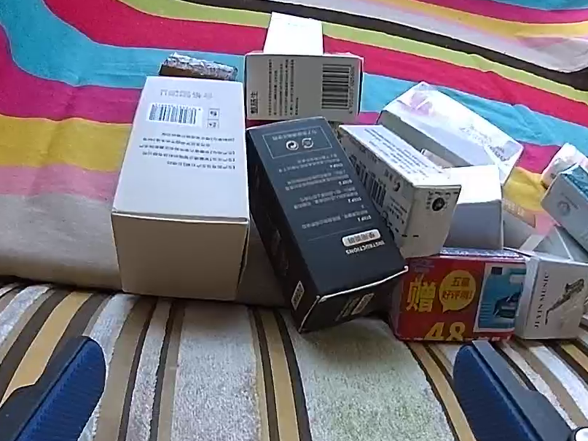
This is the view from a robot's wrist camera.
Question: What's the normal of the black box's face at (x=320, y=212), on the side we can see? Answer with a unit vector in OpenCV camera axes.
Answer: (0.17, -0.53, -0.83)

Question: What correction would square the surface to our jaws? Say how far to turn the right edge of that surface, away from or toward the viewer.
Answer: Turn it toward the viewer by 7°

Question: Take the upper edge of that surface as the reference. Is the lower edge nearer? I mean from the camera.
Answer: Yes

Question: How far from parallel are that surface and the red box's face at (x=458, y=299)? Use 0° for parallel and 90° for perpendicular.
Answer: 42°

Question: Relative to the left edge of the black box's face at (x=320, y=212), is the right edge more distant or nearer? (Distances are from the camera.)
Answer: More distant

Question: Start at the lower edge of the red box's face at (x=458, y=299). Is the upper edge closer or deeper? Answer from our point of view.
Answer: Closer

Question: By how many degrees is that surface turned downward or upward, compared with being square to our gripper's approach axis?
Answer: Upward by 8°

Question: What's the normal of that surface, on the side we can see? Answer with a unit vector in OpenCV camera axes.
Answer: (-0.01, 0.15, -0.99)

